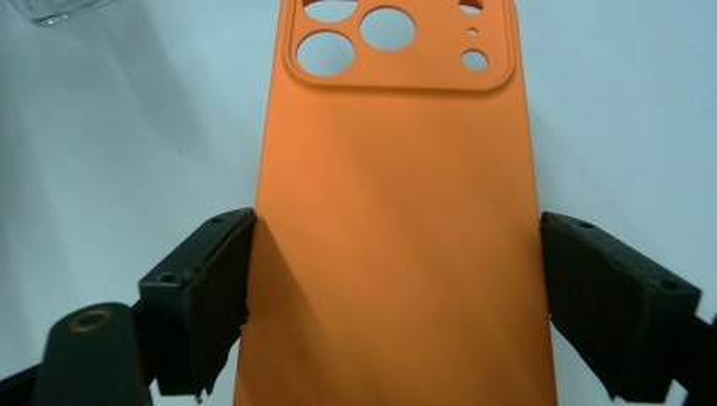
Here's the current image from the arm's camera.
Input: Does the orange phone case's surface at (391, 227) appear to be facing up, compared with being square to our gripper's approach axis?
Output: Yes
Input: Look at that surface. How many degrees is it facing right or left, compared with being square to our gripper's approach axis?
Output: Left by 2°
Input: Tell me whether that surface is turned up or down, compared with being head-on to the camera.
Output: Up
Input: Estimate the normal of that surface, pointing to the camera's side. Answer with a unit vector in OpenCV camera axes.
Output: [-0.03, -0.26, -0.97]
